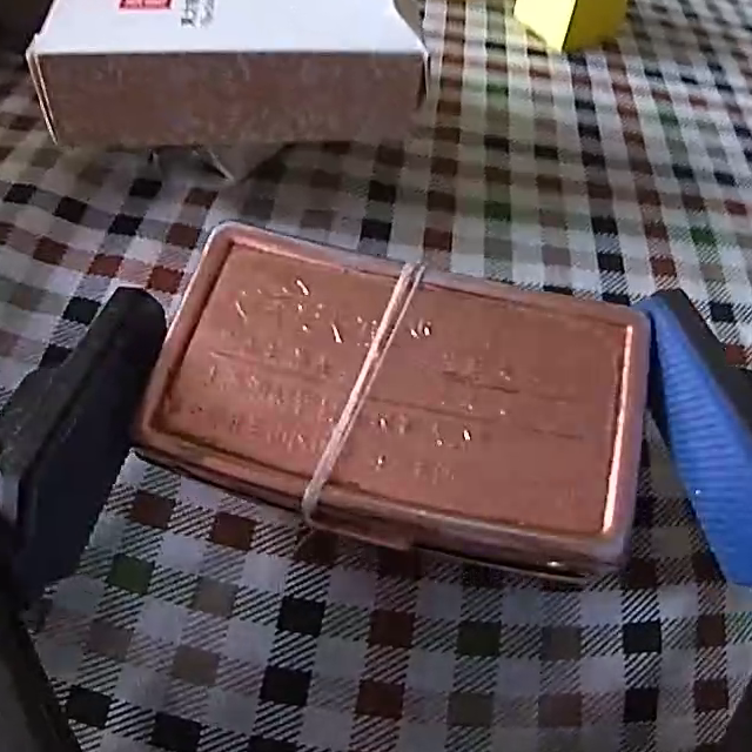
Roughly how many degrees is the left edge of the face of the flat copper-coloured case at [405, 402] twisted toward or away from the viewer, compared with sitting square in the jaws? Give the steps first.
Normal (right, down, forward): x=-0.02, y=-0.38, z=-0.93
Line between the fingertips: x=1.00, y=0.01, z=-0.02
Result: 0 deg
